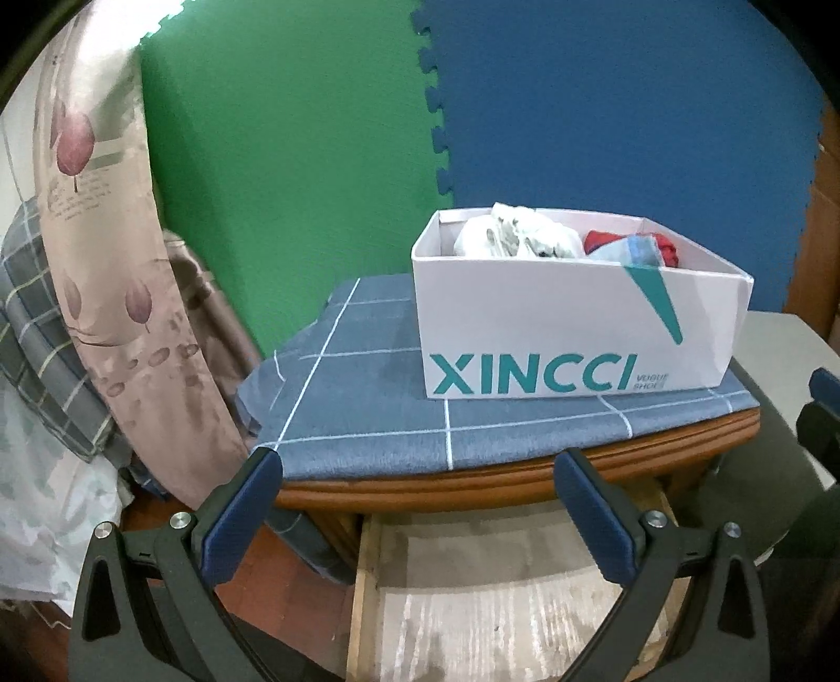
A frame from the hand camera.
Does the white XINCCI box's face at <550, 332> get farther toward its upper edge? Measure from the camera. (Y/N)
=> N
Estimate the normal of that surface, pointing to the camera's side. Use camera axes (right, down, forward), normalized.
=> x=-0.14, y=0.54, z=-0.83
